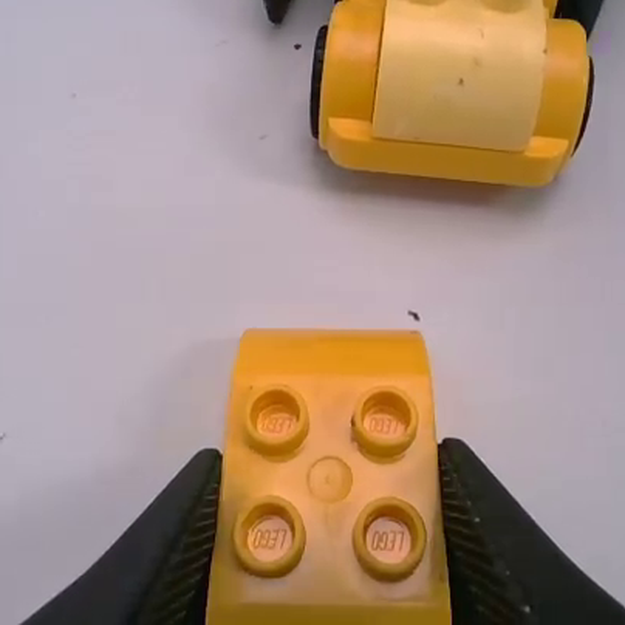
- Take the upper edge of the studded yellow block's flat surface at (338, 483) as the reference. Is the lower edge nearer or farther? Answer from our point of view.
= Nearer
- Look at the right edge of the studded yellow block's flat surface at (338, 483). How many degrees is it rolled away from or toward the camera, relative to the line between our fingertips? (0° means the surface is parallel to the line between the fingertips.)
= 0°
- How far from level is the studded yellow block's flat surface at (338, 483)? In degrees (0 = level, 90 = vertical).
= 1°
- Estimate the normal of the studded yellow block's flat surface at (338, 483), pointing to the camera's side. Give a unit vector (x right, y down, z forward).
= x=-0.02, y=-0.47, z=-0.88
